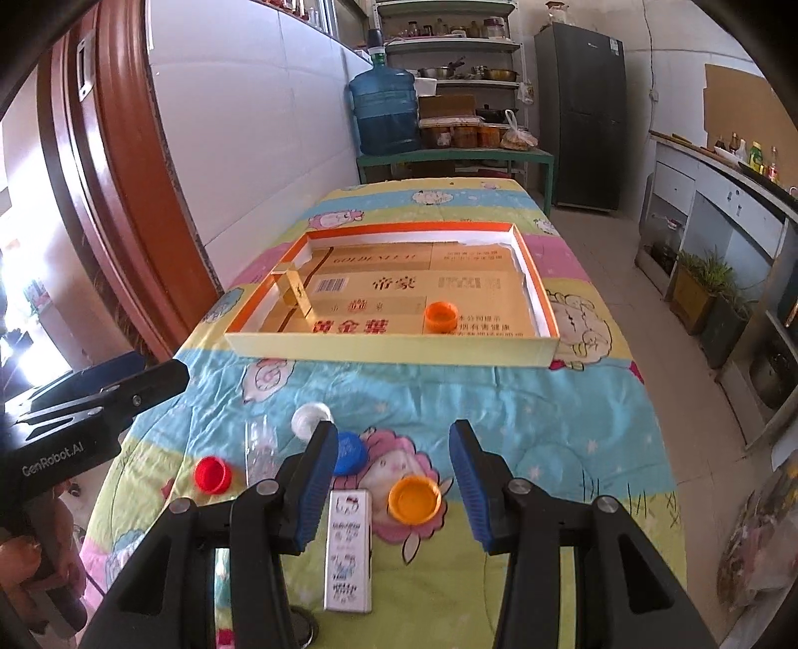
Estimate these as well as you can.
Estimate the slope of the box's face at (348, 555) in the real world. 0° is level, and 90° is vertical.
2°.
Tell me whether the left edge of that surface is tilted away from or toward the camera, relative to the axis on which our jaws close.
Away from the camera.
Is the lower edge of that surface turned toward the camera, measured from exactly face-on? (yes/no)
Yes.
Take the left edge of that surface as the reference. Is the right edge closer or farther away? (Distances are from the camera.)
Closer.
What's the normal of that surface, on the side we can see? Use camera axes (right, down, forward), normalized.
[-0.14, -0.76, -0.63]
